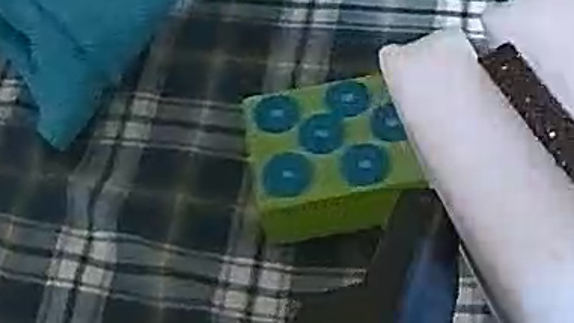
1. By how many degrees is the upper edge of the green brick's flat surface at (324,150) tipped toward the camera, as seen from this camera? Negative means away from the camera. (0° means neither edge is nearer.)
-34
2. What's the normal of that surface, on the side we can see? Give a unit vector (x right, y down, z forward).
(-0.15, -0.54, -0.83)
